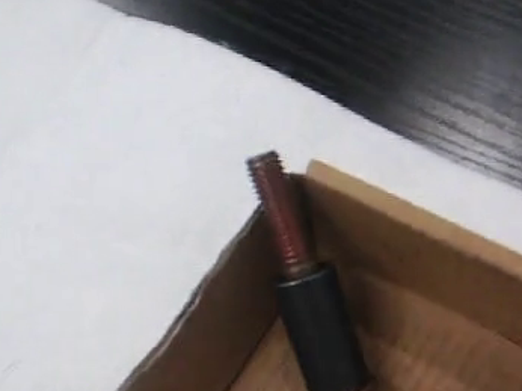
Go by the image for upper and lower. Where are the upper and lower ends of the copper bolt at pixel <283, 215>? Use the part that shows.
<263, 153> and <303, 275>
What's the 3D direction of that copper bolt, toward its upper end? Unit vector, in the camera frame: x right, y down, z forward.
(-0.31, -0.92, -0.23)
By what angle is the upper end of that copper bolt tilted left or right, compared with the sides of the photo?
18 degrees left
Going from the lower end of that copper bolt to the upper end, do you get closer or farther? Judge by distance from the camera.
Closer
